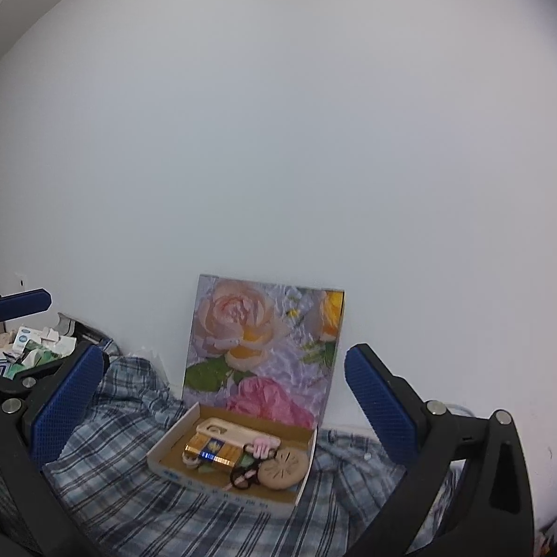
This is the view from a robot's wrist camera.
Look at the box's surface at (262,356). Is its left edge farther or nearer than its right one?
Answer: Farther.
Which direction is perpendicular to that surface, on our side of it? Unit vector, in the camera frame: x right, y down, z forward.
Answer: [-0.28, -0.10, -0.95]
